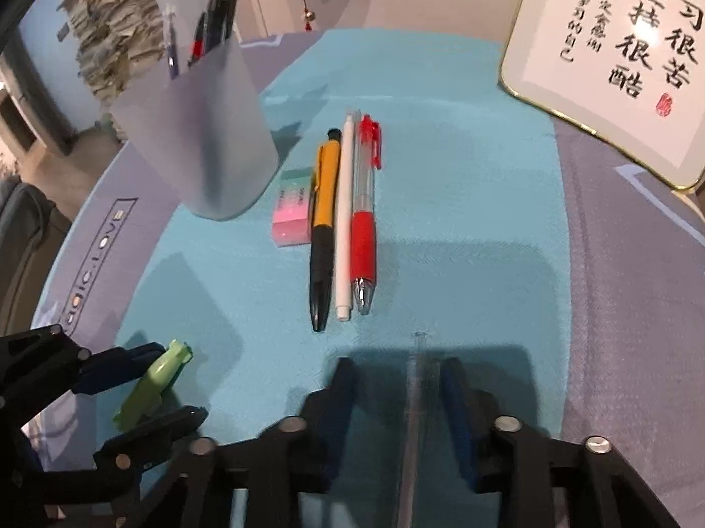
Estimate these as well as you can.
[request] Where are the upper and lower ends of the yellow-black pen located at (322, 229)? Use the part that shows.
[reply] (330, 128) and (320, 331)
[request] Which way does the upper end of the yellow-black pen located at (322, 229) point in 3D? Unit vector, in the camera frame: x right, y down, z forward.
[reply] [-0.02, -0.88, 0.47]
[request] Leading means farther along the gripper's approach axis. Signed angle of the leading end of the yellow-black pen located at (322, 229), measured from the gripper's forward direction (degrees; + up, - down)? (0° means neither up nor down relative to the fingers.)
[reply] 52
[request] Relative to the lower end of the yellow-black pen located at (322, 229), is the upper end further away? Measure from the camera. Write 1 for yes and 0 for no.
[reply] 1
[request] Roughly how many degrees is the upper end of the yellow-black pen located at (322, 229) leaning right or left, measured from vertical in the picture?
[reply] Right by 3 degrees.
